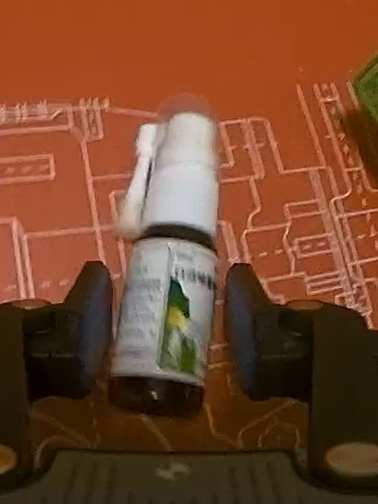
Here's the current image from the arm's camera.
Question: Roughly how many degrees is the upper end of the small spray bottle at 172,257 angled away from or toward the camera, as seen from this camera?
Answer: away by 33°

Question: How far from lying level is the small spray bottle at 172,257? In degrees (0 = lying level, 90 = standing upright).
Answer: 14°

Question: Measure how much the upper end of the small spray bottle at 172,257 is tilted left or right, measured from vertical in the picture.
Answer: right by 4°

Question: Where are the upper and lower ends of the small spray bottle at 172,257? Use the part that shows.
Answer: 184,99 and 159,414

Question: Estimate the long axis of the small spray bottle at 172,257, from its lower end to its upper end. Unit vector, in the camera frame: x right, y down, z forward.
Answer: [0.05, -0.85, 0.52]

